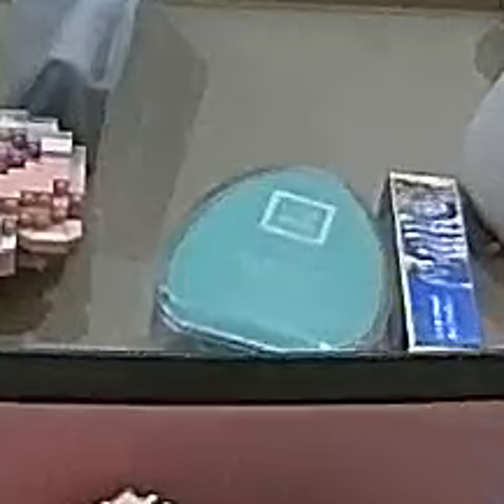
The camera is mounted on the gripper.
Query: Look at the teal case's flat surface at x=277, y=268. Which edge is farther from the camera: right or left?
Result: Right
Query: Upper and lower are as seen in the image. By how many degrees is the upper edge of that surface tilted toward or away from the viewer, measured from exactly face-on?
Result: Away by 49°
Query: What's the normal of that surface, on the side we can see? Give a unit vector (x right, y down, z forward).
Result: x=0.17, y=-0.75, z=-0.64
